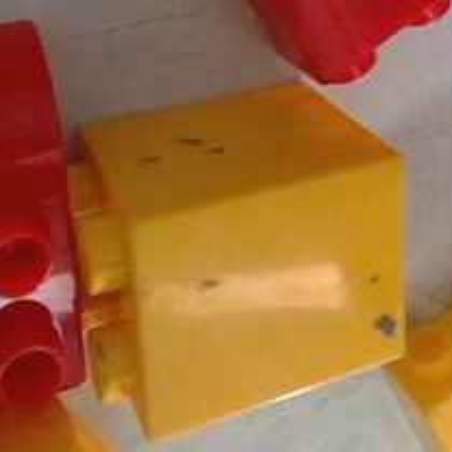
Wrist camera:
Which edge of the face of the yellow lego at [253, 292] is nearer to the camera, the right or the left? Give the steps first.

Normal (right, down, forward): (0.35, 0.46, -0.82)
Result: Left.

